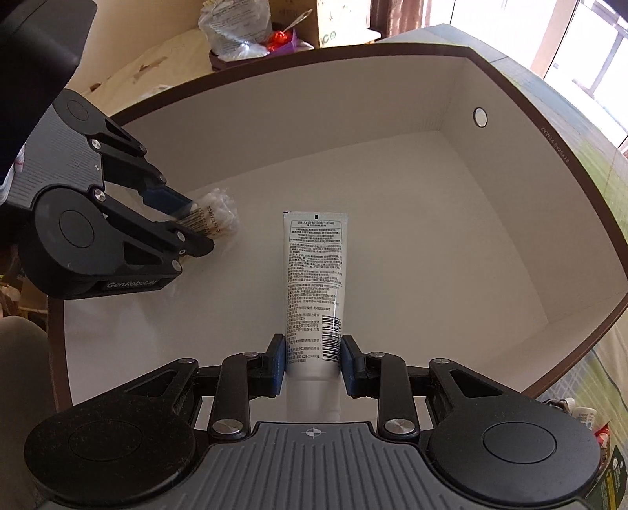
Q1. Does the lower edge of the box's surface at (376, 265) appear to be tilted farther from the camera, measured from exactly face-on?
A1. no

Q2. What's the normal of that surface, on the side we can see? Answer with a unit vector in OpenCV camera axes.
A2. [-0.03, -0.43, -0.90]

